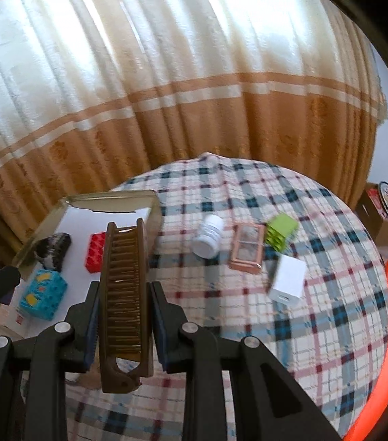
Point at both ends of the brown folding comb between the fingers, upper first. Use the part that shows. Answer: (124, 218) and (124, 393)
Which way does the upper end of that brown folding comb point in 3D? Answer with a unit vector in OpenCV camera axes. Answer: x=-0.20, y=-0.78, z=0.59
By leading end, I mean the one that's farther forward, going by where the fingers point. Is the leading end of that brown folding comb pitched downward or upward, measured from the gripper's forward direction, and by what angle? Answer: 40 degrees up
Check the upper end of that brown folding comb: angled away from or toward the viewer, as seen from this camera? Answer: Away
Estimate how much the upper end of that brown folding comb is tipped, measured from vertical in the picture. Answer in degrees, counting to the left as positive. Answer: 0
